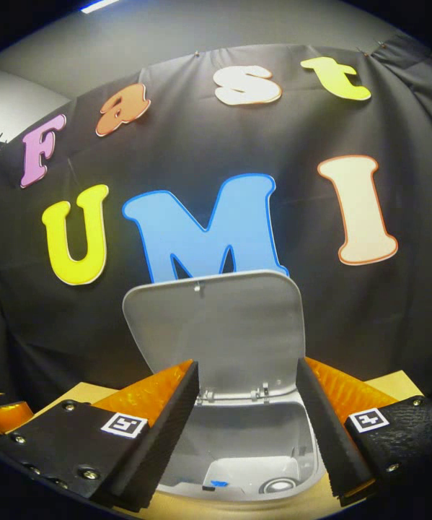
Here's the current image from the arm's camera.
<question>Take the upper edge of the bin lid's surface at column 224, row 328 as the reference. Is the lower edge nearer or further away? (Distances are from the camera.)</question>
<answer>further away</answer>
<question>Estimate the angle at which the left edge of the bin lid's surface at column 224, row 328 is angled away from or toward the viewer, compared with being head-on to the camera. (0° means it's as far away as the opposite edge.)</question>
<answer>4° away from the viewer</answer>
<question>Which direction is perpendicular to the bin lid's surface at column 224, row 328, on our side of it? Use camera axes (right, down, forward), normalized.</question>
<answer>[-0.10, 0.16, -0.98]</answer>
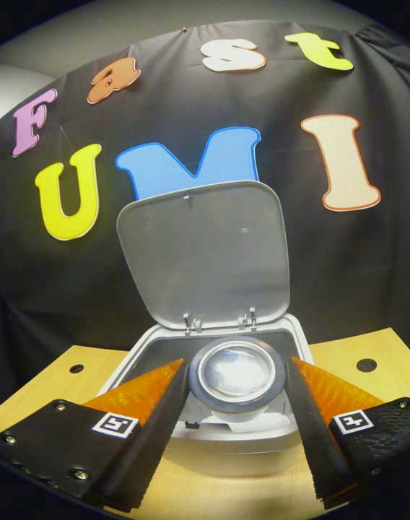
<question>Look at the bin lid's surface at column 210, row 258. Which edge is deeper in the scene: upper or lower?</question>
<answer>the lower edge</answer>
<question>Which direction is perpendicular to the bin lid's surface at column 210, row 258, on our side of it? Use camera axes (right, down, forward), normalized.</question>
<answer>[-0.10, 0.30, -0.95]</answer>
